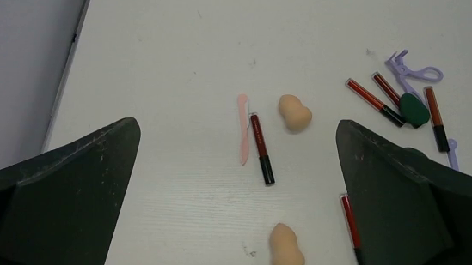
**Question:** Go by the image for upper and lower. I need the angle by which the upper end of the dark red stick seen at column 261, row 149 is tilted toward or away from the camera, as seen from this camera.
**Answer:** 17 degrees away from the camera.

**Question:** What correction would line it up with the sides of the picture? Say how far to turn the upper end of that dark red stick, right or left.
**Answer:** Turn it 14 degrees right.

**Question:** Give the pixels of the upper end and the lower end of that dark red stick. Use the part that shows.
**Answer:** column 253, row 114 and column 270, row 184

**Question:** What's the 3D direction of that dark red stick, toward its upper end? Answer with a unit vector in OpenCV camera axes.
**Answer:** (-0.20, -0.91, 0.35)

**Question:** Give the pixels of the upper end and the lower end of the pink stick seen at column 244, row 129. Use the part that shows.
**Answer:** column 243, row 93 and column 245, row 165

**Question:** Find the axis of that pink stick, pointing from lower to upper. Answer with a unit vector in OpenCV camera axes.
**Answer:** (-0.03, -0.94, 0.33)

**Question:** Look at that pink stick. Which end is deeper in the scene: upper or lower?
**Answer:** The upper end.

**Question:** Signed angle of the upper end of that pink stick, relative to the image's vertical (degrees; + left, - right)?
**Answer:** 2

